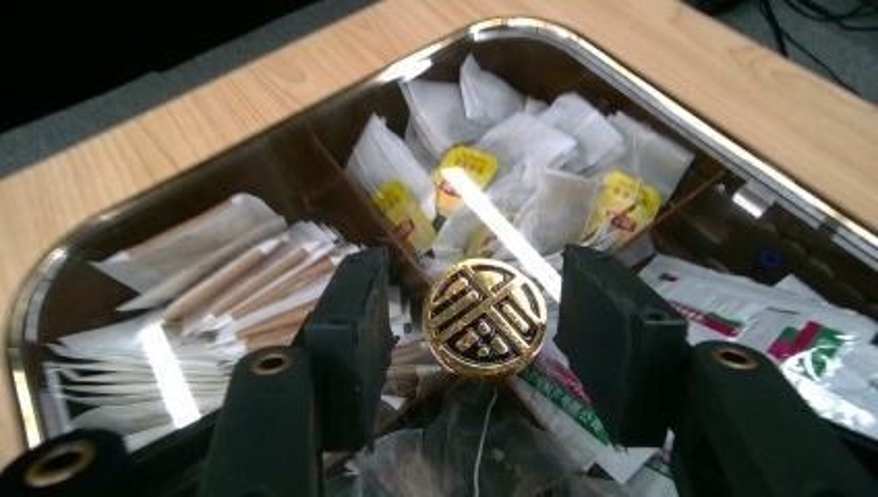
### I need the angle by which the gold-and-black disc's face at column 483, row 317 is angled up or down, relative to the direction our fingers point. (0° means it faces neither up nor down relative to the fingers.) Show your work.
Normal (right, down, forward): [-0.11, -0.38, -0.92]
Fingers: [-0.01, -0.31, 0.95]
Result: Up by 40°.

